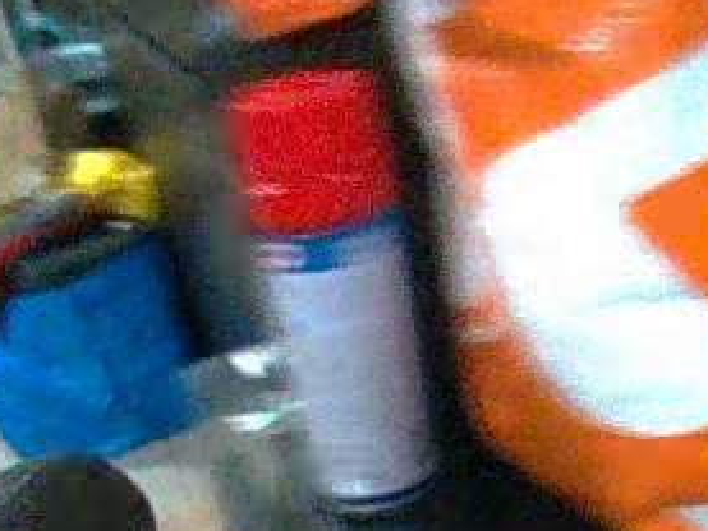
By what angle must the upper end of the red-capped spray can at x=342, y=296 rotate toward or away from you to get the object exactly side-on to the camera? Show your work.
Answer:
Ends: upper x=301, y=71; lower x=381, y=510
Axis, lower to upper (right, down, forward): [-0.15, -0.88, -0.45]
Result: Turn it 30° away from me
